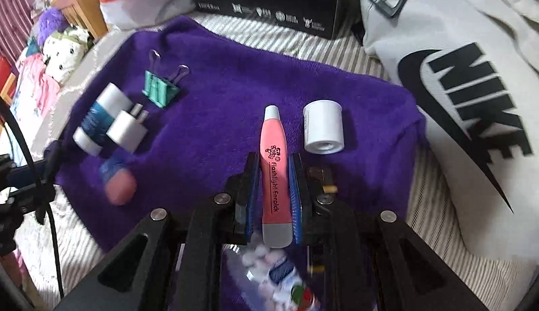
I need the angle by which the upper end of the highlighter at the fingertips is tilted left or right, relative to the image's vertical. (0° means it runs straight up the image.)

3° left

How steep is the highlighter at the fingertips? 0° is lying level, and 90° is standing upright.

1°

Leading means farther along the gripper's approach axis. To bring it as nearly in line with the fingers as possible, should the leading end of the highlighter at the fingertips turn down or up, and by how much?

Turn it 42° down

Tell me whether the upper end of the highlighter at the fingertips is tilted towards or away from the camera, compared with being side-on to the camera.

Away

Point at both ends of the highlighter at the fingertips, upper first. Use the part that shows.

(271, 105) and (279, 248)

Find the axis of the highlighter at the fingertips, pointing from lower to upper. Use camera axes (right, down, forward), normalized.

[-0.04, -0.94, 0.33]

